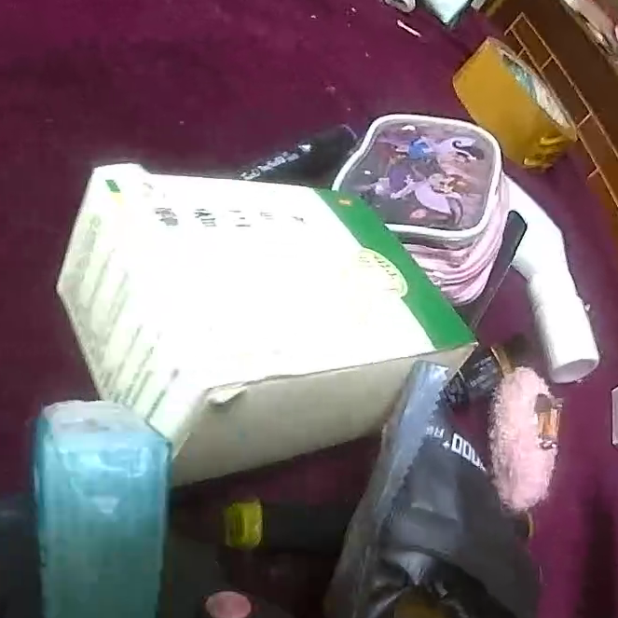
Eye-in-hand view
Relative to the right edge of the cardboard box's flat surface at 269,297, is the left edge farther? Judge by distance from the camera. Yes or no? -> No.
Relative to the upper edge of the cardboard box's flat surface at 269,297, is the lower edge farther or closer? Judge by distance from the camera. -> Closer.
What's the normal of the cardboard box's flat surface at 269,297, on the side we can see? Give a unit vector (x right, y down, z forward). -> (0.48, -0.60, -0.63)
